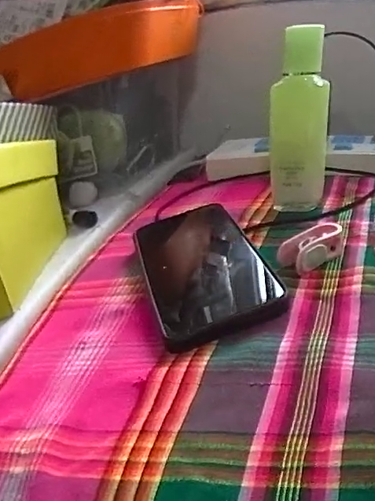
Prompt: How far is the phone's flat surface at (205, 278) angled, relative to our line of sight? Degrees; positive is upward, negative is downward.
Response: 58

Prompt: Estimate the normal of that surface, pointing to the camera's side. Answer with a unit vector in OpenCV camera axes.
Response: [-0.21, -0.86, -0.46]

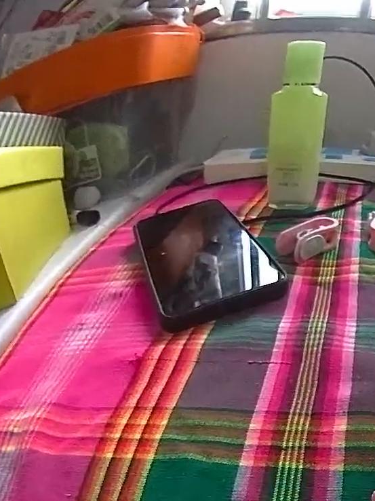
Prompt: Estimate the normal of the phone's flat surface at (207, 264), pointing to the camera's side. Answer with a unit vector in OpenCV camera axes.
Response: [-0.18, -0.88, -0.45]

